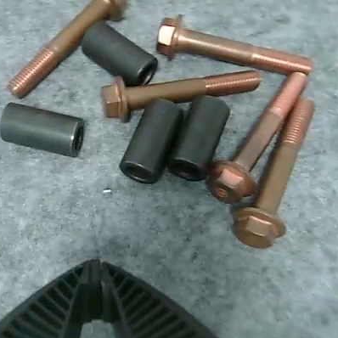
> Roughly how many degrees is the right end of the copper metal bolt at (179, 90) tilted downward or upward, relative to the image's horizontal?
upward by 8°
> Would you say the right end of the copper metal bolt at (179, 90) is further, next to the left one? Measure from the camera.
yes
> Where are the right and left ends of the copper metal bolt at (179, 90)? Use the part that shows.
(261, 79) and (103, 101)
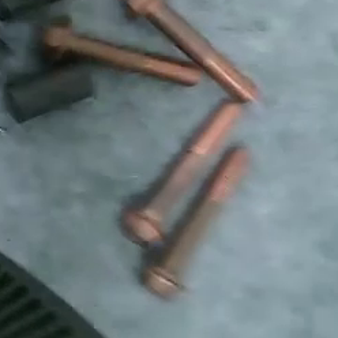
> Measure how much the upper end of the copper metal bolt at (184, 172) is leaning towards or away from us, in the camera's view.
away from us by 20°
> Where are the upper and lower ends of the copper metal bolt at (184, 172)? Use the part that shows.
(235, 100) and (134, 241)
